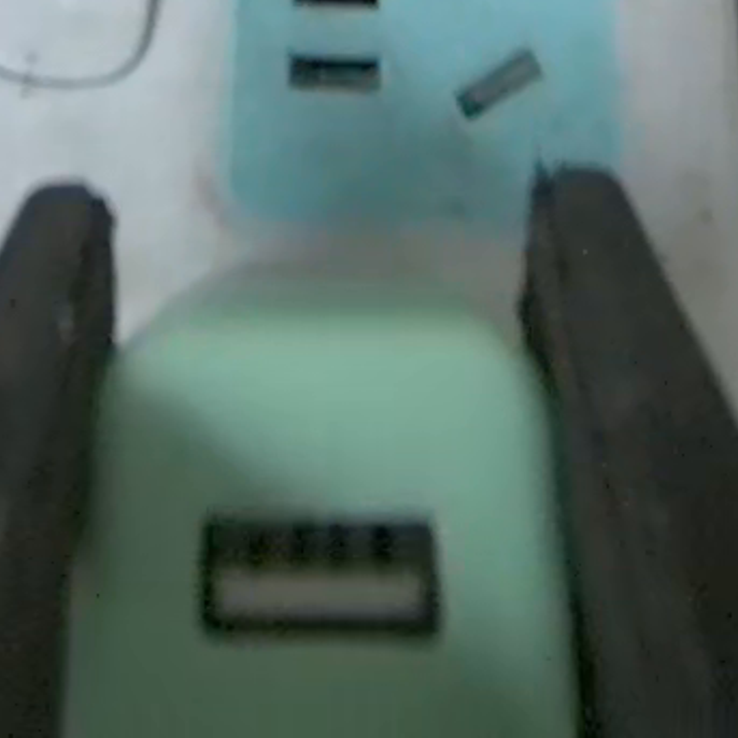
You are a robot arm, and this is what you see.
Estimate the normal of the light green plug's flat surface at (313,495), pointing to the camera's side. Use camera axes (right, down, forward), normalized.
x=-0.01, y=0.05, z=-1.00

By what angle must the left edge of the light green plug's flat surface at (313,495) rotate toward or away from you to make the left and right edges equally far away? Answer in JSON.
{"turn": "toward", "degrees": 3}

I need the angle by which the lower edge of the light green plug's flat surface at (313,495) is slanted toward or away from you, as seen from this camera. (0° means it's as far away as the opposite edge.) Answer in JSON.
{"direction": "away", "degrees": 6}

